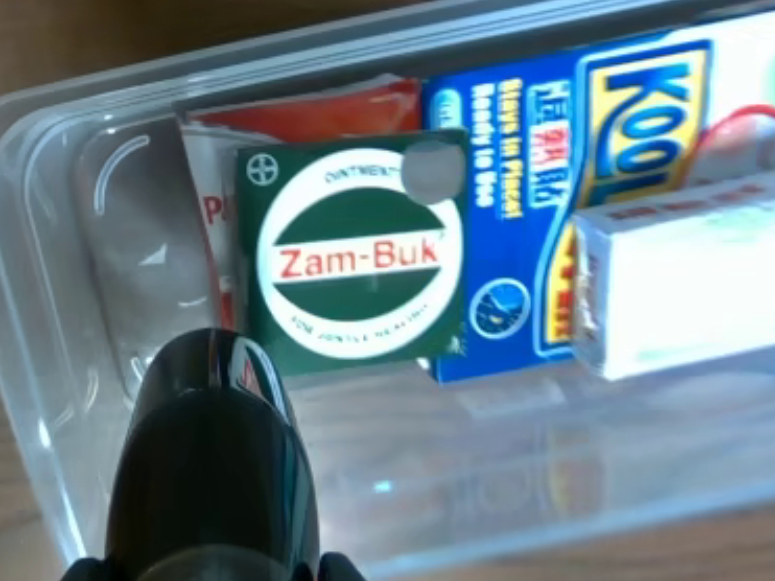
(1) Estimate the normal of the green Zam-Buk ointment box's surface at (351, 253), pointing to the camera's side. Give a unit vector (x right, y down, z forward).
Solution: (0.29, 0.20, -0.94)
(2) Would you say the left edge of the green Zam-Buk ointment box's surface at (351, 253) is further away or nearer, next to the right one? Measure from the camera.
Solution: Nearer
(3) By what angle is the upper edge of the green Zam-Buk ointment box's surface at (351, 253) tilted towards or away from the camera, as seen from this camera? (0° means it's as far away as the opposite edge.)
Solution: 9° towards
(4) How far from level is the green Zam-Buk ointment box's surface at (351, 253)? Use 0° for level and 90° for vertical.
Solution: 4°
